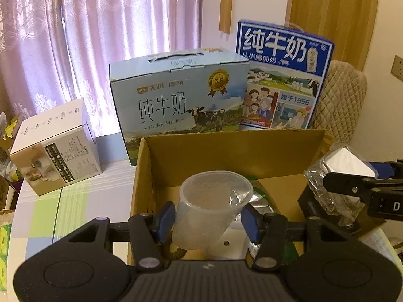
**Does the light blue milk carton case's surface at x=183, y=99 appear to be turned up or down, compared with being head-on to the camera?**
down

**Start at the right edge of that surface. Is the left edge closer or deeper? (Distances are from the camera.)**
closer

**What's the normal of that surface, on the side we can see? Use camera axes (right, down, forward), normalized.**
x=0.41, y=0.62, z=-0.66

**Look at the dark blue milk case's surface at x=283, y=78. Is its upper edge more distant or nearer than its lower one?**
nearer

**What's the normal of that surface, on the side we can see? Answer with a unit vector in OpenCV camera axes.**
x=-0.26, y=0.64, z=-0.72

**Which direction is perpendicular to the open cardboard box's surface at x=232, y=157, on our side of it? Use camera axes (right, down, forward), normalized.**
x=0.11, y=0.67, z=-0.73

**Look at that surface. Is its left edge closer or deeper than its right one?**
closer

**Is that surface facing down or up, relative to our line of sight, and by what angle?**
45 degrees down

